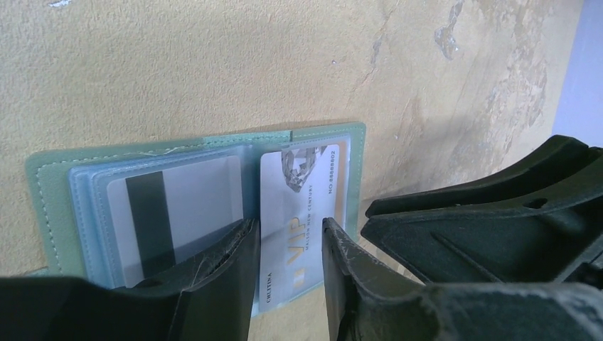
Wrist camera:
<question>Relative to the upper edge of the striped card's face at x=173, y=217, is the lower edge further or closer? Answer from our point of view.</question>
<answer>further</answer>
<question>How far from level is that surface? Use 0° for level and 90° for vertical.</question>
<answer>4°</answer>
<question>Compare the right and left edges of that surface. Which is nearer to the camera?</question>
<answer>left</answer>
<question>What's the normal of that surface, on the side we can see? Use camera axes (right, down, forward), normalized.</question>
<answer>x=0.56, y=0.20, z=-0.80</answer>
